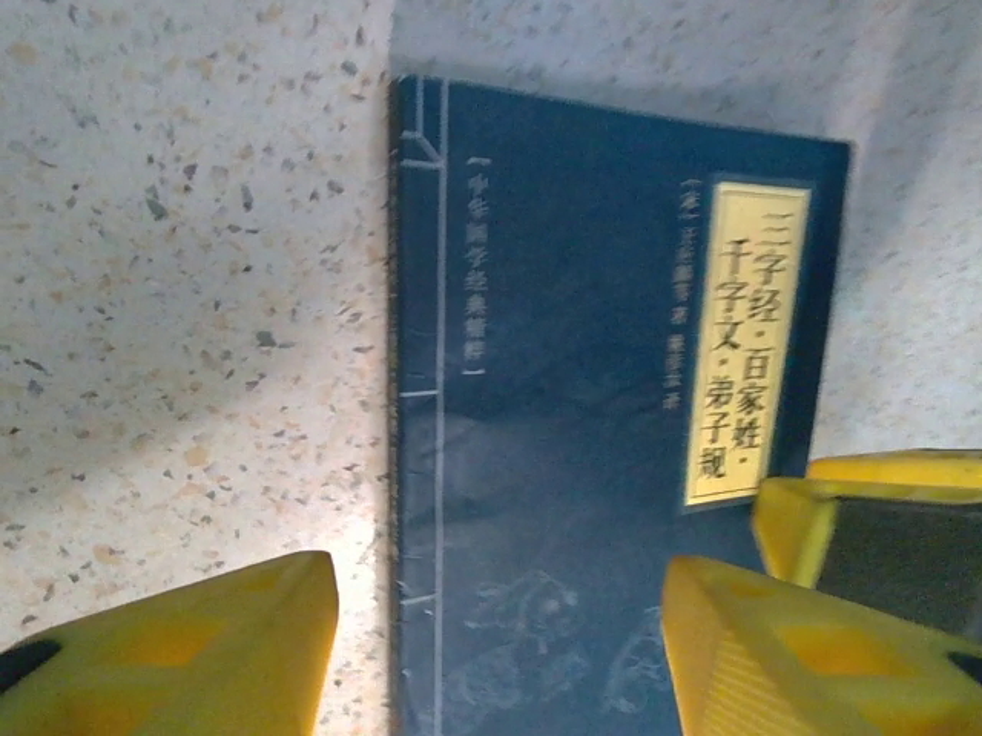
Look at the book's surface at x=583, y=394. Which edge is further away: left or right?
right

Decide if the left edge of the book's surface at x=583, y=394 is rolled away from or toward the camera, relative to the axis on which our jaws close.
toward

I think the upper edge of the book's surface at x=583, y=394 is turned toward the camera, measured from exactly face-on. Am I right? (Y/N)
Y

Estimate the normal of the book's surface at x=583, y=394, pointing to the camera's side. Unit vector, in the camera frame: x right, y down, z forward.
(0.42, 0.16, -0.89)

